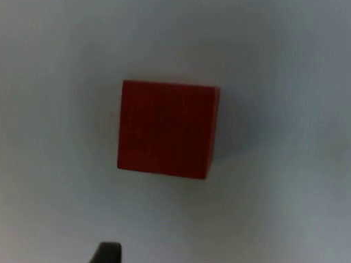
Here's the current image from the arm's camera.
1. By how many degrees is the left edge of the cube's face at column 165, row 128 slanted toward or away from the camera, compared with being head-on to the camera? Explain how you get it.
Normal (right, down, forward): (-0.17, -0.02, -0.99)
Result: 11 deg away
